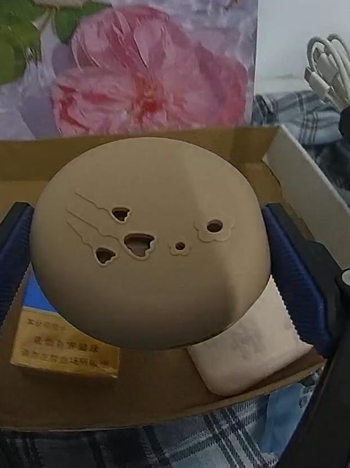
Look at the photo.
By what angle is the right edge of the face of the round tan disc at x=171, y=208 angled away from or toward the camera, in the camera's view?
6° away
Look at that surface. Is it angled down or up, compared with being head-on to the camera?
Up
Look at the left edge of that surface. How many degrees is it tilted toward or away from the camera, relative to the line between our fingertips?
2° toward
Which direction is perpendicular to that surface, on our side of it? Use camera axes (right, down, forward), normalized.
x=0.10, y=-0.50, z=-0.86
